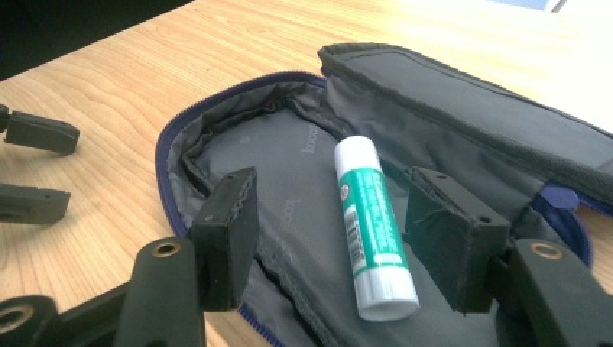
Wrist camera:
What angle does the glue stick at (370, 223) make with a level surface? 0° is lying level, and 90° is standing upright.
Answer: 1°
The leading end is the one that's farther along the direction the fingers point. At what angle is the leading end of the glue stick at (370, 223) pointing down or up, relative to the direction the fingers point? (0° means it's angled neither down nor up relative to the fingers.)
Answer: up by 29°
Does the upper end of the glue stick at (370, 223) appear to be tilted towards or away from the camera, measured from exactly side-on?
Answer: away
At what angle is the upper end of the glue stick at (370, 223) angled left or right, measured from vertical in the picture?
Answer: left by 14°
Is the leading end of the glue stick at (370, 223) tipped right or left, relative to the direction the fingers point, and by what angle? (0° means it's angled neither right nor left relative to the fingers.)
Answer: left by 4°
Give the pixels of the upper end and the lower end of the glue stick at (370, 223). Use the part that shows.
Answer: (349, 136) and (394, 319)
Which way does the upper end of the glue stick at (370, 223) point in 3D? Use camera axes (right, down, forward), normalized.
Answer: x=-0.07, y=-0.73, z=0.68
